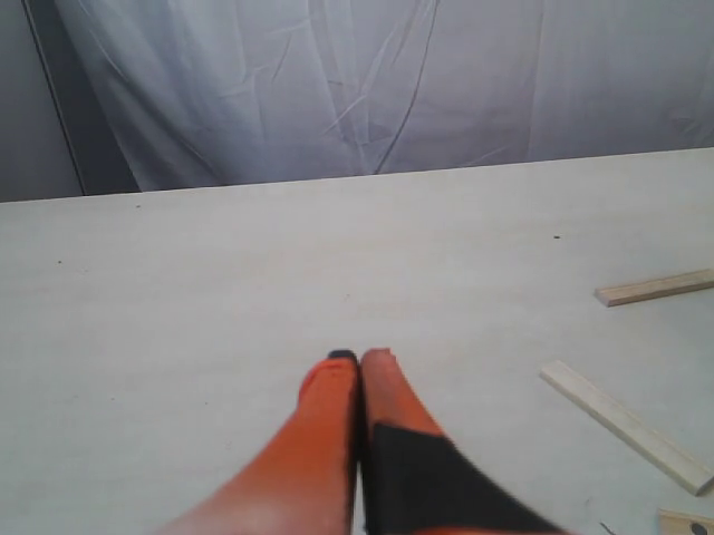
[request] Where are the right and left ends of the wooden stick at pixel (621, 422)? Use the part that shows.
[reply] (707, 489) and (545, 364)
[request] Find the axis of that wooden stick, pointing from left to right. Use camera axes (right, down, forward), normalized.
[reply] (0.49, 0.45, -0.75)
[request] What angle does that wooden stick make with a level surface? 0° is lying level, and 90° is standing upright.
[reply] 1 degree
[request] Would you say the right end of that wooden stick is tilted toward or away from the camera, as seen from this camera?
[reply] toward the camera
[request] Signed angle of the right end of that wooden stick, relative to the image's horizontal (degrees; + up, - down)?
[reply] -38
